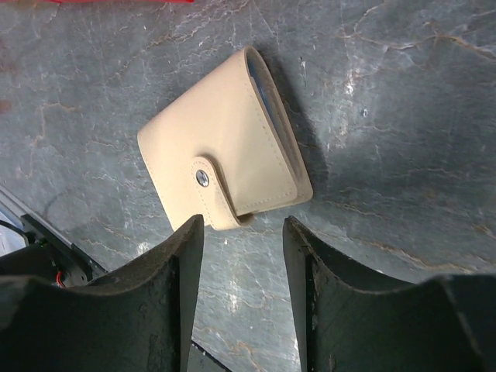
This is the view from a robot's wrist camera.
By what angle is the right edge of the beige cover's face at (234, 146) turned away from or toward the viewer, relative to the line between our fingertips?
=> 38 deg toward.
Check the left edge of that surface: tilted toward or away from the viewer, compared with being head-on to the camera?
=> Away.
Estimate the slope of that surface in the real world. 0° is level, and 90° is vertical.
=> 1 deg.
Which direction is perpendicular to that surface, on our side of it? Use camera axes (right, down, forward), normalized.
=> x=-0.61, y=0.28, z=-0.74
